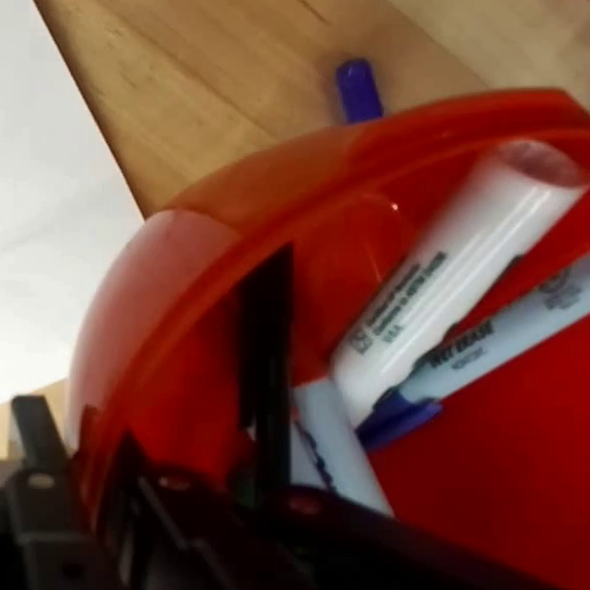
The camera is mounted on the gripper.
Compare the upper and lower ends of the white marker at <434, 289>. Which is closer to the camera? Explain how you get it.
Ends: upper <559, 151>; lower <328, 406>
Axis, lower to upper (right, down, forward): [0.47, -0.72, -0.51]
Result: upper
